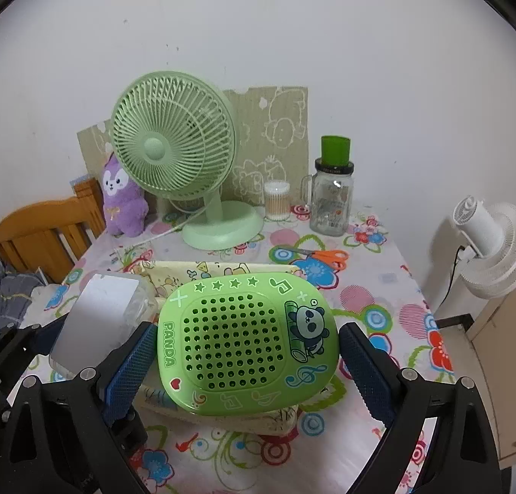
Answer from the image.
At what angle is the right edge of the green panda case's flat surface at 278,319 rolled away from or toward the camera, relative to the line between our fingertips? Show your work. Normal (right, down, forward): (0.07, -0.62, -0.78)
Line between the fingertips: (1.00, 0.00, 0.04)
Result: 2° away
